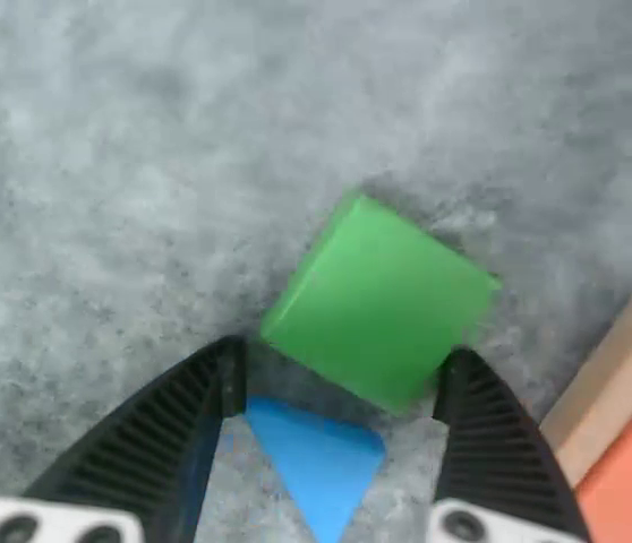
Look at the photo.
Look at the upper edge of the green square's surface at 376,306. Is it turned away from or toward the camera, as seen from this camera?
toward
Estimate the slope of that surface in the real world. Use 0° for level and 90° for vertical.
1°
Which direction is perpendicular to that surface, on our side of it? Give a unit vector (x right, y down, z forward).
[0.07, 0.31, -0.95]
